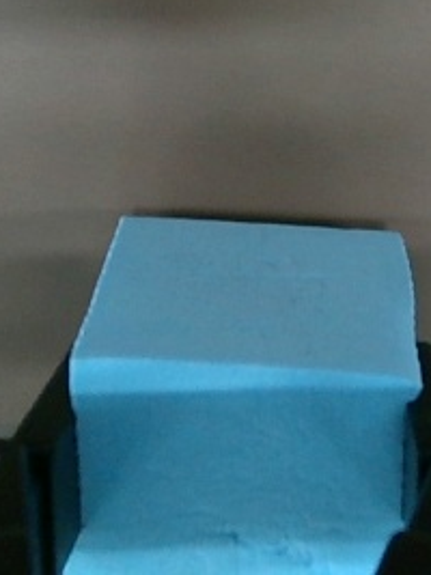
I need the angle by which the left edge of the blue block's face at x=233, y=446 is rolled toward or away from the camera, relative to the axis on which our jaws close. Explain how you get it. Normal (right, down, forward): [-0.06, 0.41, -0.91]
Line between the fingertips: [0.99, 0.00, -0.11]
Result: 2° toward the camera
